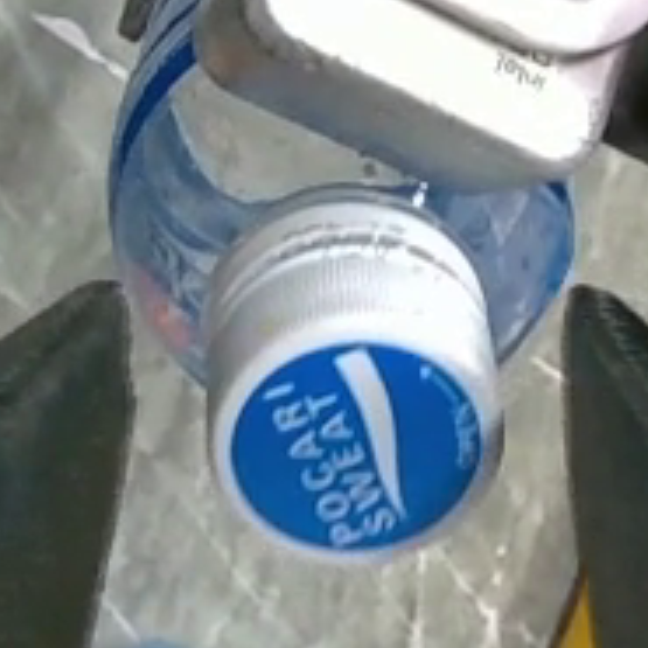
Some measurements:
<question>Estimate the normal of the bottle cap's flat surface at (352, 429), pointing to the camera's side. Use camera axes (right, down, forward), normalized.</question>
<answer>[0.06, 0.43, -0.90]</answer>
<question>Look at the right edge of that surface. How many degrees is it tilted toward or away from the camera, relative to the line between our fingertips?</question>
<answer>away from the camera by 7°</answer>
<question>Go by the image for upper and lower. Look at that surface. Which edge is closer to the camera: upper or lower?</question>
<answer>the upper edge</answer>
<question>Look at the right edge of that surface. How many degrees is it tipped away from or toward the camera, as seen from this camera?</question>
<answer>away from the camera by 5°</answer>
